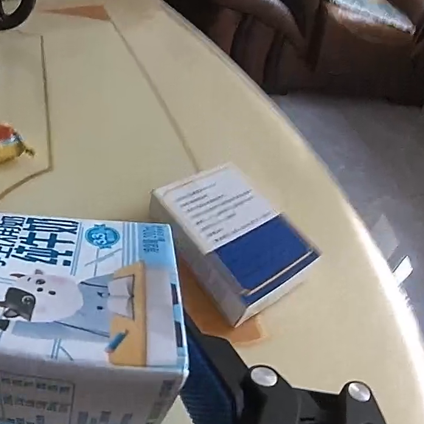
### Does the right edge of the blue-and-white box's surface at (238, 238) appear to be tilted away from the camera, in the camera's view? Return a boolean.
true

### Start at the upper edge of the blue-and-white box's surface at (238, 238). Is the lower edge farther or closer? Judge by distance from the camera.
closer

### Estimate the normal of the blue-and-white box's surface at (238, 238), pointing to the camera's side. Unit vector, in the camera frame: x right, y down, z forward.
x=0.20, y=-0.69, z=-0.69

